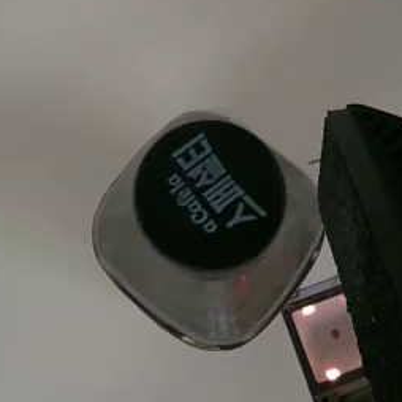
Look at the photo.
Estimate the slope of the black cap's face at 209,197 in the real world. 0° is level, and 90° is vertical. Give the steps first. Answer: Normal (right, down, forward): (-0.03, -0.19, -0.98)
Up: (-0.01, -0.17, -0.99)
Result: 1 degree
